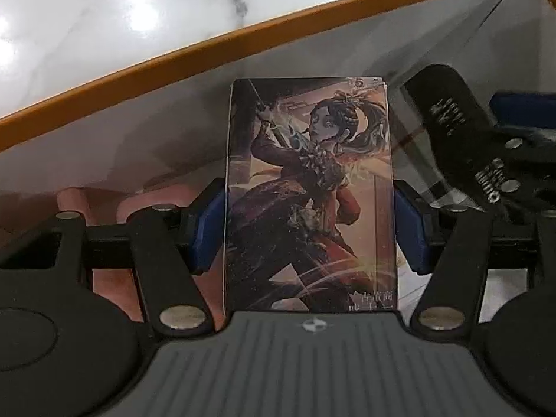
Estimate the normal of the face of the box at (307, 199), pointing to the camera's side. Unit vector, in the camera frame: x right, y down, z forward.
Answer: x=-0.06, y=-0.18, z=-0.98
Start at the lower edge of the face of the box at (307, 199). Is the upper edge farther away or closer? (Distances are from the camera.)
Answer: Farther away
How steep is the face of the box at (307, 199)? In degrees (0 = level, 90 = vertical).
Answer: 13°
